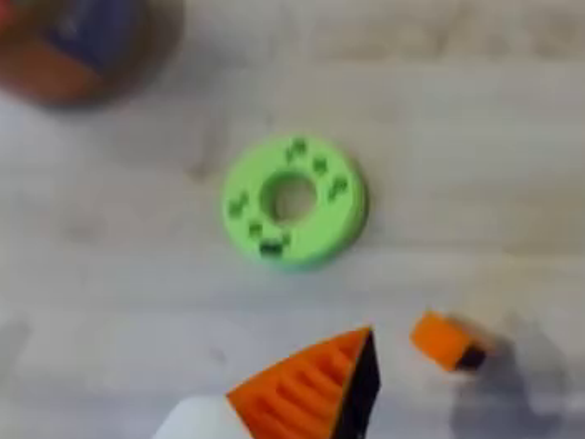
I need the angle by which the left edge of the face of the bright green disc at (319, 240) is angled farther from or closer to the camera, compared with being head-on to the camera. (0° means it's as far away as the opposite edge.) farther by 22 deg
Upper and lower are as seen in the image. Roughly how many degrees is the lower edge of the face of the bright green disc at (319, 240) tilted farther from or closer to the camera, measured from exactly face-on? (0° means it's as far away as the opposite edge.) closer by 15 deg
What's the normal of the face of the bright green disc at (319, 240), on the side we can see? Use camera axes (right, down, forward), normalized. (-0.40, -0.28, -0.87)
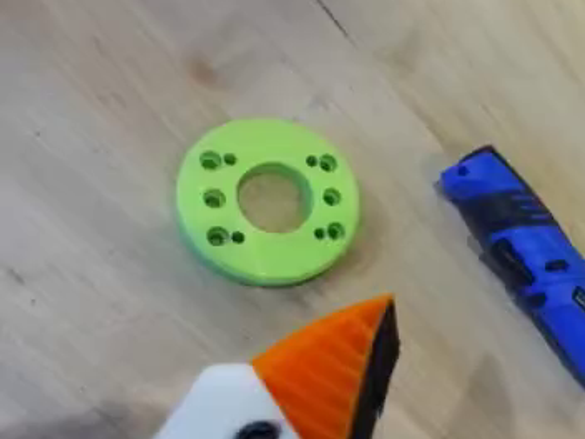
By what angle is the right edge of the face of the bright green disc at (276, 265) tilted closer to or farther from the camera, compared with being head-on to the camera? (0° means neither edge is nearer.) farther by 12 deg
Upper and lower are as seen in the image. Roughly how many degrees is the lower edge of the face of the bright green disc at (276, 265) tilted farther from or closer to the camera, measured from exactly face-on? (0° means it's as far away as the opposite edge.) closer by 9 deg
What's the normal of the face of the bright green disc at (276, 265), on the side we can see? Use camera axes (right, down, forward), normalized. (0.23, -0.22, -0.95)
